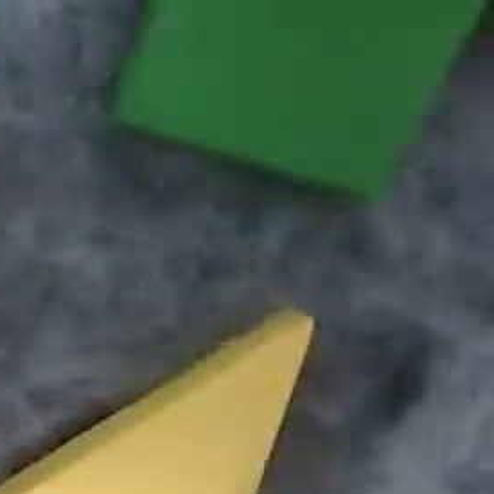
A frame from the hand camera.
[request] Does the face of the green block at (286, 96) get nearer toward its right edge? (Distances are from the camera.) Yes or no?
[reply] no
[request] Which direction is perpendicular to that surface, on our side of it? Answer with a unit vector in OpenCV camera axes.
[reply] (0.26, 0.26, -0.93)
